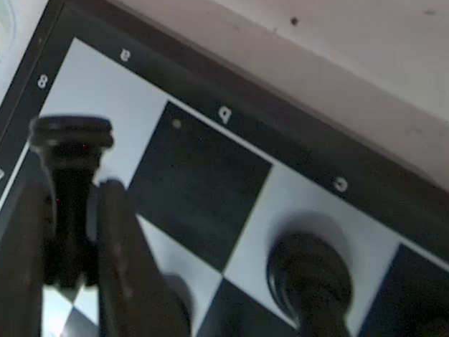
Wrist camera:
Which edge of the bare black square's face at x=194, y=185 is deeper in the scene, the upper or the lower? lower
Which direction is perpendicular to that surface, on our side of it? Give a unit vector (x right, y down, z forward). (-0.03, 0.26, -0.96)
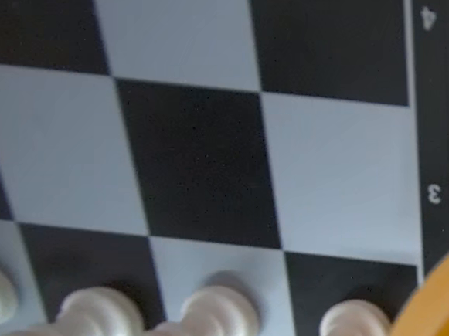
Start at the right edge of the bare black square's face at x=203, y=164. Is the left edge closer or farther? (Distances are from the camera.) farther
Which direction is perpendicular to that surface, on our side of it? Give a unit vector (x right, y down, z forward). (-0.62, 0.13, -0.77)
